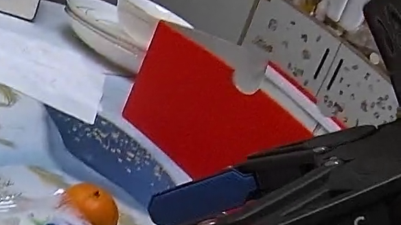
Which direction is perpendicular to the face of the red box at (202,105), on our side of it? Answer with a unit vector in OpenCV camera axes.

x=-0.48, y=-0.02, z=-0.88

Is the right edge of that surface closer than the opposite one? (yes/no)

yes

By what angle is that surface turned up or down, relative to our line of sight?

2 degrees up

